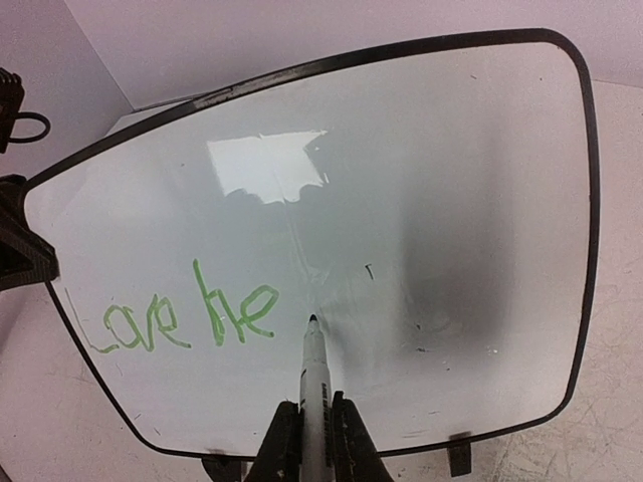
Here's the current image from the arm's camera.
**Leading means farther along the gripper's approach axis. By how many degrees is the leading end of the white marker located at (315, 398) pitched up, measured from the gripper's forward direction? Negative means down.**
-17

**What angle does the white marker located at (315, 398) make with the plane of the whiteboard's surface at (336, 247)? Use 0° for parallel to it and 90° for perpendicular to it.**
76 degrees.

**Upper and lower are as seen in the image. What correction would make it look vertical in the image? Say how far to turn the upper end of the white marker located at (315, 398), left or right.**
Turn it 1 degree right.

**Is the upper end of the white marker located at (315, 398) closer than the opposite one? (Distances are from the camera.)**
No.

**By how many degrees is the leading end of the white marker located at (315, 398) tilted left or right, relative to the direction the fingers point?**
0 degrees.

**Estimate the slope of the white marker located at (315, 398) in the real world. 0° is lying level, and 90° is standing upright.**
42 degrees.

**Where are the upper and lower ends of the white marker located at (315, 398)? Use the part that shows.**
(314, 315) and (317, 481)

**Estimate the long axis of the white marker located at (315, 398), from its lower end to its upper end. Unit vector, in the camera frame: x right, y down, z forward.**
[-0.03, -0.16, 0.99]

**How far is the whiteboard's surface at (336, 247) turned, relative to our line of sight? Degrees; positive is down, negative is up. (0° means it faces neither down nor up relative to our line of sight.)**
21

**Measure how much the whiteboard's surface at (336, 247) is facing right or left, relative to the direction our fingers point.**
7 degrees left.

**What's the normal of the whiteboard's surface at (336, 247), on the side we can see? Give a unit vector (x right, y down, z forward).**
[-0.10, 0.35, -0.93]

